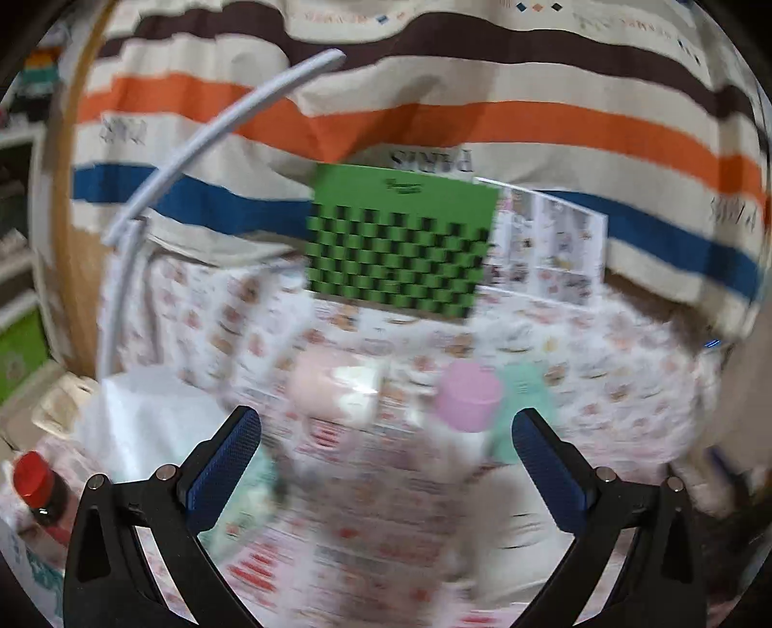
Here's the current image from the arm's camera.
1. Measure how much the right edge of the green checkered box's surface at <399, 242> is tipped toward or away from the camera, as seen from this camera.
6 degrees toward.
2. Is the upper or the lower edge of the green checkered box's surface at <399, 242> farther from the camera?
Lower.
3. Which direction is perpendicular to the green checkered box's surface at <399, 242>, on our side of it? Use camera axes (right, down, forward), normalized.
(-0.14, 0.43, -0.89)
